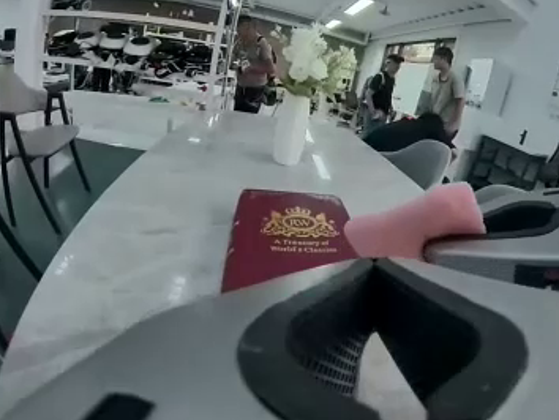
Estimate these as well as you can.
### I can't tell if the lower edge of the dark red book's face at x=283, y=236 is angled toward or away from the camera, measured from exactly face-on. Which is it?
toward the camera

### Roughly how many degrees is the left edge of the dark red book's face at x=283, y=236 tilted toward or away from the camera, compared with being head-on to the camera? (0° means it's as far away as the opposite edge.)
toward the camera by 8°

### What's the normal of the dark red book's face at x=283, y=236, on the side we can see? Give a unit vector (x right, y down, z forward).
(0.09, -0.82, -0.56)

